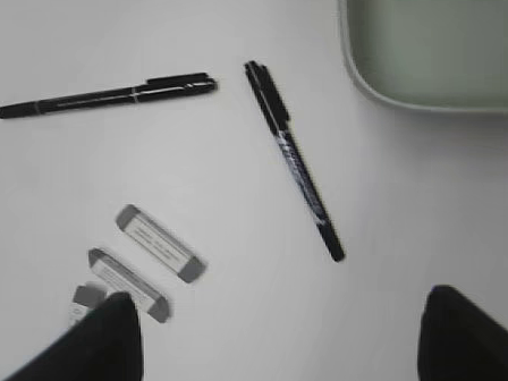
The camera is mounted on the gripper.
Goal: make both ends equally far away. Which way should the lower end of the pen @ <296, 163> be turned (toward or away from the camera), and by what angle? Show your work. Ends: lower <339, 261>; upper <251, 61>
Axis, upper to lower (right, down, forward): (0.41, 0.91, 0.01)
Result: 0°
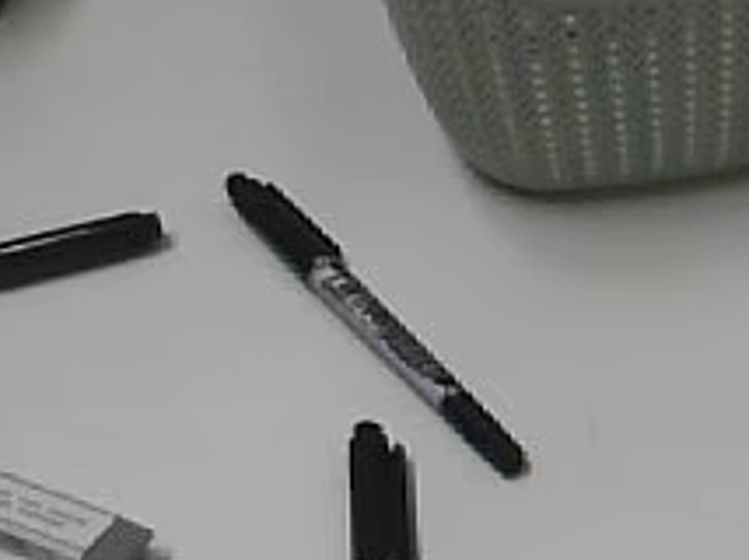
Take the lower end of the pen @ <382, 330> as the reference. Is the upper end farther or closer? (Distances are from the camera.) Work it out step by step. Ends: upper <231, 174>; lower <523, 474>
Axis, lower to upper (right, down, forward): (-0.50, -0.52, 0.69)
Result: farther
